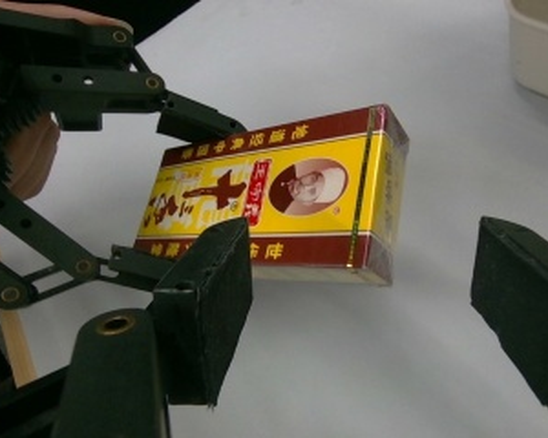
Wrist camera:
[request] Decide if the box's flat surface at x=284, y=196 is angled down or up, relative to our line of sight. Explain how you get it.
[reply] Normal (right, down, forward): [-0.60, -0.36, -0.71]
Result: Up.
